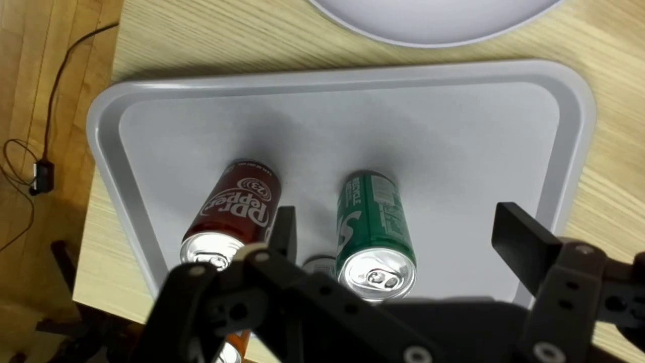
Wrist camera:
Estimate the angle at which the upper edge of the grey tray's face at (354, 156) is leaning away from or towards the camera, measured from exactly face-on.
Towards by 26°
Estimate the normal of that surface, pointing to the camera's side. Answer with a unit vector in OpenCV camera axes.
(-0.08, 0.50, -0.86)
